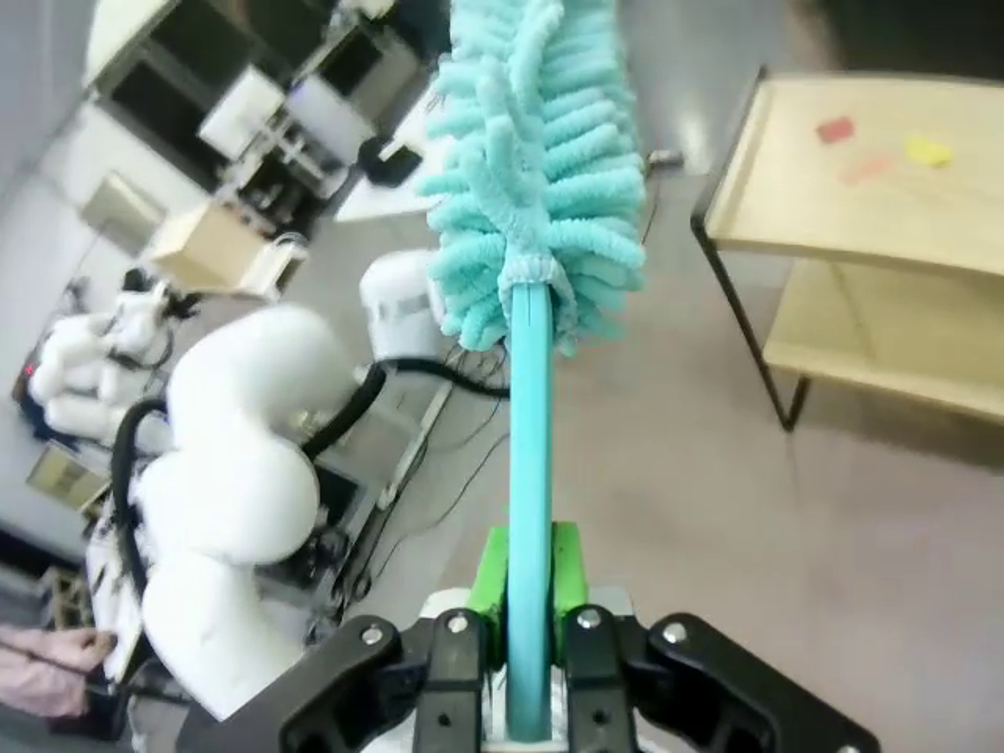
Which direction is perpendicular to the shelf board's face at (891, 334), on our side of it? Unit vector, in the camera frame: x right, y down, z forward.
x=-0.57, y=-0.48, z=-0.67
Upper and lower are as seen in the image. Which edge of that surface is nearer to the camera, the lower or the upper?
the lower edge
